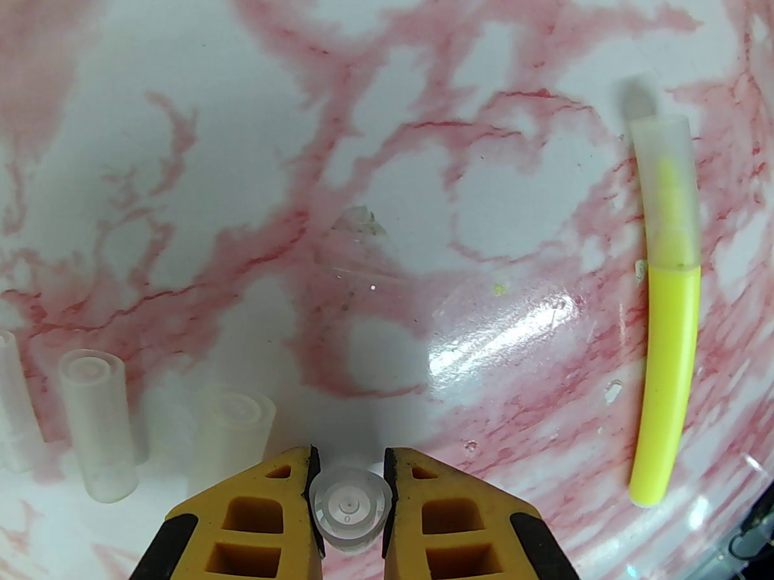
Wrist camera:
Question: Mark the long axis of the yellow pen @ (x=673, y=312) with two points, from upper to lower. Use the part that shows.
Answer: (x=656, y=115) and (x=643, y=506)

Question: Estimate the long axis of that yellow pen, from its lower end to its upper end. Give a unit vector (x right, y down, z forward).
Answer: x=-0.27, y=-0.90, z=-0.35

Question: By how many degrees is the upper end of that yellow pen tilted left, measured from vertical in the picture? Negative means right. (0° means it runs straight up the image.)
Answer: -2

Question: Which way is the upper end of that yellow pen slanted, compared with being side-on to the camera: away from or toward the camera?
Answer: toward the camera

